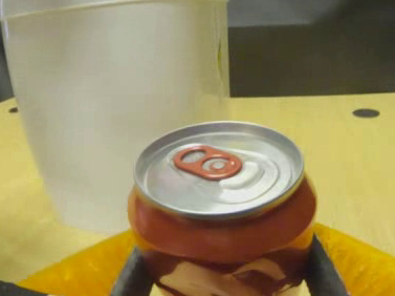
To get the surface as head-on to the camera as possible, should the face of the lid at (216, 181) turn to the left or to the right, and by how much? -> Turn it 7 degrees right.
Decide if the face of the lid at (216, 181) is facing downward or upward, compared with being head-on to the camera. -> Up.
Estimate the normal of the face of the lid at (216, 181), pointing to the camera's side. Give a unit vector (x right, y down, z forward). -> (-0.10, -0.81, -0.58)
